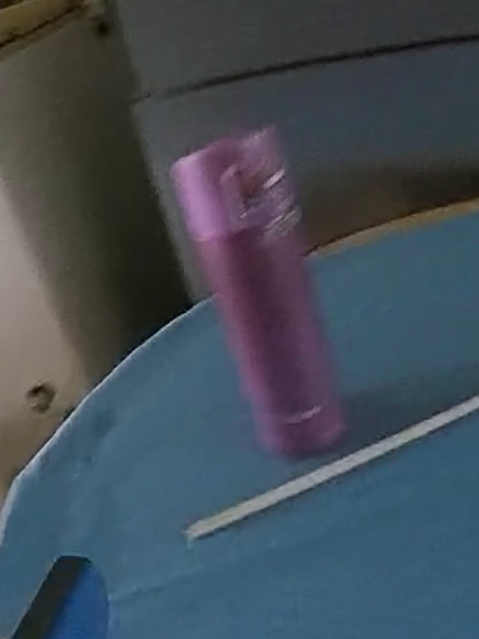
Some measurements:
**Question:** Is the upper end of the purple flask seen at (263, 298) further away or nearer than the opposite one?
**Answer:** Nearer

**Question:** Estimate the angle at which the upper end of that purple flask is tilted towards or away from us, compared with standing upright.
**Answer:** 0 degrees

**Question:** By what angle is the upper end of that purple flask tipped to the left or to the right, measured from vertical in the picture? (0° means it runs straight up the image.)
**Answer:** To the left by 16 degrees

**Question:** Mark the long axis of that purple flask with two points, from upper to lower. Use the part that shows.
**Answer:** (219, 139) and (308, 457)

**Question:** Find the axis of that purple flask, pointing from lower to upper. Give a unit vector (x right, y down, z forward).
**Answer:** (-0.25, -0.83, -0.49)

